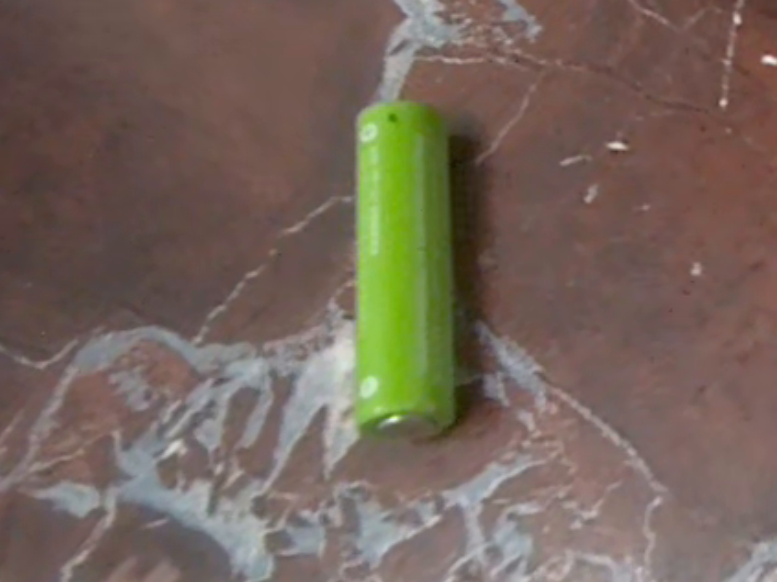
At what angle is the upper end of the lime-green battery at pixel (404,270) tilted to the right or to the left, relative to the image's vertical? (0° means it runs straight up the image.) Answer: 0 deg.
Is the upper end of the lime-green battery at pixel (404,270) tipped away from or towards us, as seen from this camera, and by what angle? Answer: 27 deg away from us.
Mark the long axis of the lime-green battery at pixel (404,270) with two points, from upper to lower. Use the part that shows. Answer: (403,103) and (404,439)
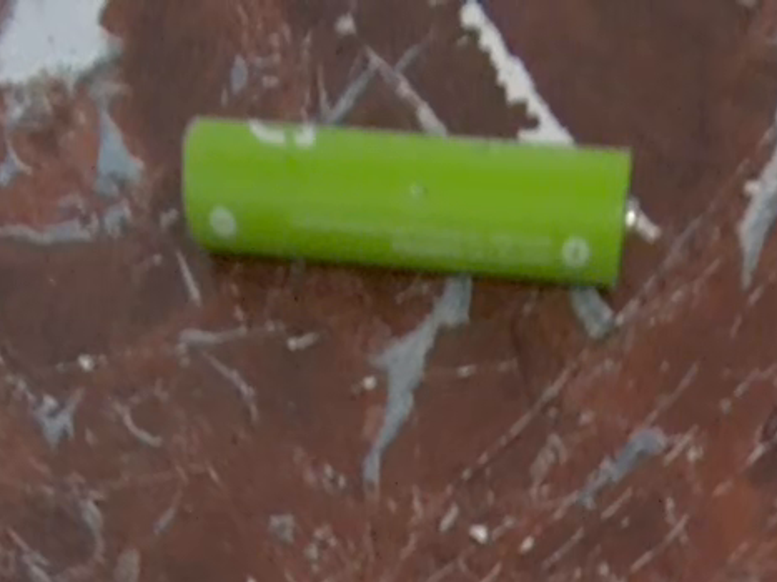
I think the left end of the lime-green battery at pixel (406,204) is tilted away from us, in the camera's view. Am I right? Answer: Yes.
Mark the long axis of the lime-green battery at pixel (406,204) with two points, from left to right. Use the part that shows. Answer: (183,178) and (624,230)
